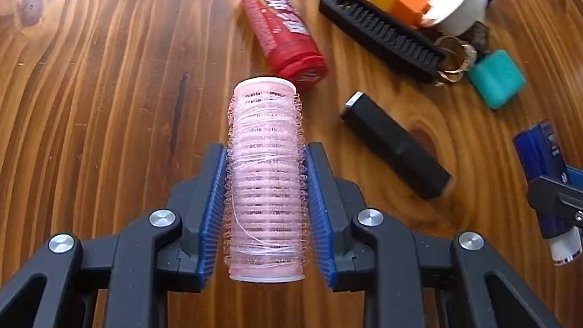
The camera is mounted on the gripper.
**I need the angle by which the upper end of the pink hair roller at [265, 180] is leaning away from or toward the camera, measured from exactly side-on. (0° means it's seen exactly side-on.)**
Away by 3 deg.

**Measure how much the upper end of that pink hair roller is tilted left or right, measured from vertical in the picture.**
0 deg.

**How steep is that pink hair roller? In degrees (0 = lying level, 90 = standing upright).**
11 deg.

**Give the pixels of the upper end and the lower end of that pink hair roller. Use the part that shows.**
[265, 77] and [265, 282]

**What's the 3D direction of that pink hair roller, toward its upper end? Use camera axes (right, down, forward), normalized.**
[-0.02, -0.99, 0.10]

